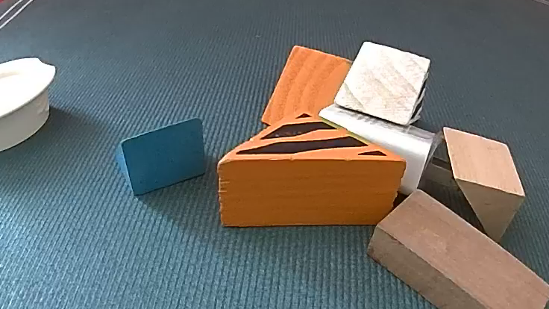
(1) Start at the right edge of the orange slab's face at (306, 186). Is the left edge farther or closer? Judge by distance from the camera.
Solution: Closer
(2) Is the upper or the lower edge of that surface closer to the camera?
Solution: The upper edge
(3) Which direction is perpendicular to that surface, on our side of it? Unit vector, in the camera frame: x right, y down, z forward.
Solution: [0.09, 0.56, -0.82]
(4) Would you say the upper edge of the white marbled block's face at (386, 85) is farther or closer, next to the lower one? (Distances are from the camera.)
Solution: Farther
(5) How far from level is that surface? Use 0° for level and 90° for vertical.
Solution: 20°
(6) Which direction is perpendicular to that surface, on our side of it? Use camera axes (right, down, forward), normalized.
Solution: [-0.11, -0.56, -0.82]
